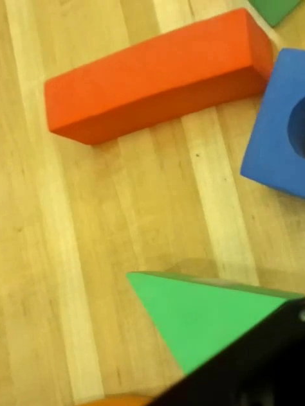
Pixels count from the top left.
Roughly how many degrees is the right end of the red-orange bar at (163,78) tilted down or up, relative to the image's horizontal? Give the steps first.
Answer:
Ends: right (273,39); left (44,121)
Result: Up by 20 degrees
